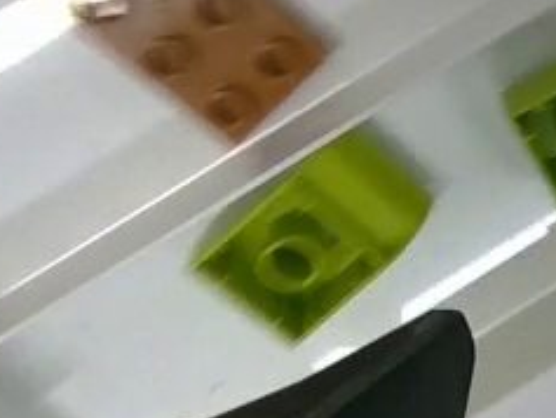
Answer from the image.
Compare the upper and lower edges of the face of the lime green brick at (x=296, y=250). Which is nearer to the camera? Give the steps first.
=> Normal (right, down, forward): (-0.17, 0.32, -0.93)
Result: the upper edge
